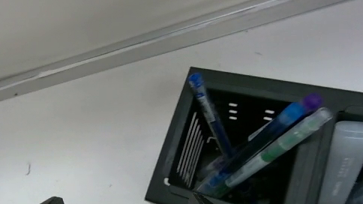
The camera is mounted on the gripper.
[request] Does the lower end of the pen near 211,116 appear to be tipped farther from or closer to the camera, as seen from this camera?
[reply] Farther from the camera
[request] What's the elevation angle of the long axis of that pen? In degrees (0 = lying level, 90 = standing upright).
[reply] 58°
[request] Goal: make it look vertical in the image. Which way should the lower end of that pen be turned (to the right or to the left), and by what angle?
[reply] Turn it 24° to the left
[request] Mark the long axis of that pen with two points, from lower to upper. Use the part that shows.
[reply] 230,157 and 192,74
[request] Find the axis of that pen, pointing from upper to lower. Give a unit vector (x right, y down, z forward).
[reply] x=0.40, y=0.77, z=0.50
